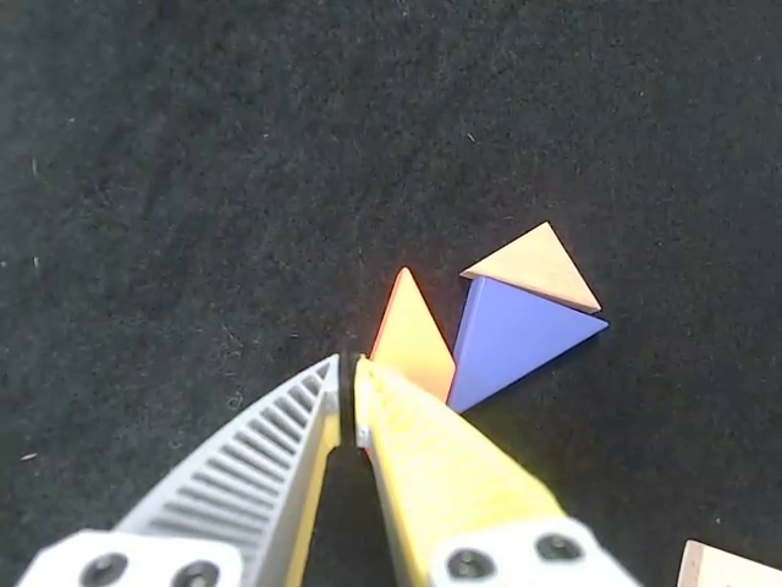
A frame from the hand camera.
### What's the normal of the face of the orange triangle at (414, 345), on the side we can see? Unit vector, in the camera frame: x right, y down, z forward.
(0.19, -0.19, -0.96)

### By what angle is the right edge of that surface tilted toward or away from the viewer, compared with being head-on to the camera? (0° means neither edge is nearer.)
Away by 14°

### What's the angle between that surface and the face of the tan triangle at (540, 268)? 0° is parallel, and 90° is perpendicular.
2°

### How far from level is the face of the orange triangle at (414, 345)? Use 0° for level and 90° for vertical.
3°

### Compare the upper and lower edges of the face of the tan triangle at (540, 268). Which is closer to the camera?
Lower

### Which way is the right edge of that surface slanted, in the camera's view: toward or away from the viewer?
Away

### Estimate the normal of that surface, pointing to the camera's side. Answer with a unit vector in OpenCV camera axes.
(0.21, -0.16, -0.97)

